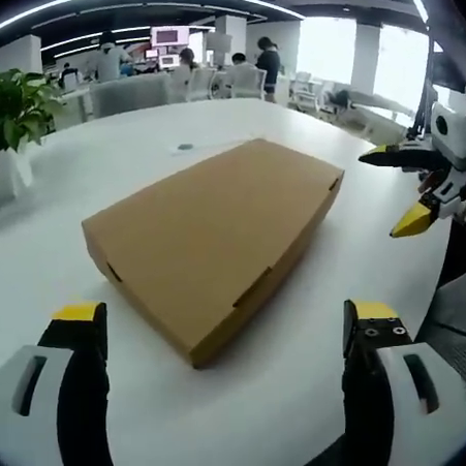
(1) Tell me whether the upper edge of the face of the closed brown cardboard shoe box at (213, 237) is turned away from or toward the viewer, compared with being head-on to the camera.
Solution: away
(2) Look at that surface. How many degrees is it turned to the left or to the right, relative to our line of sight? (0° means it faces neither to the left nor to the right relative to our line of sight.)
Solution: right by 1 degree
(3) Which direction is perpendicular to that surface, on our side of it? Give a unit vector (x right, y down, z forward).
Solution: (0.07, -0.70, -0.71)
